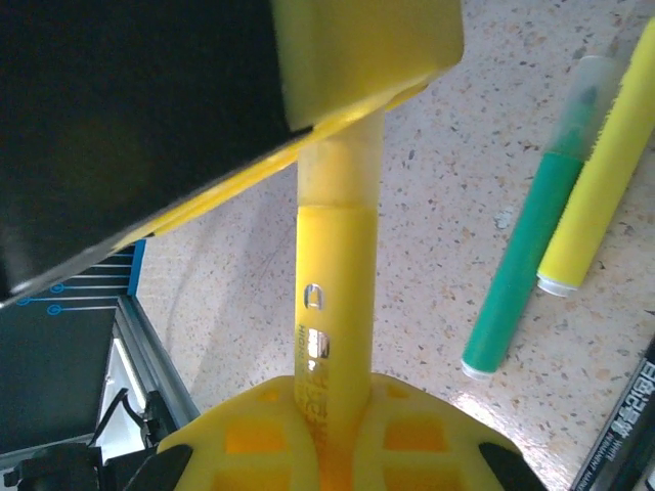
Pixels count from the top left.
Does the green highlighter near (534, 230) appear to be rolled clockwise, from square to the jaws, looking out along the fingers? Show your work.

Ends: upper (605, 57); lower (473, 378)
Axis, lower to upper (right, down, forward): (0.28, -0.94, -0.20)
Fingers: (0.01, -0.43, 0.90)
Result: Yes.

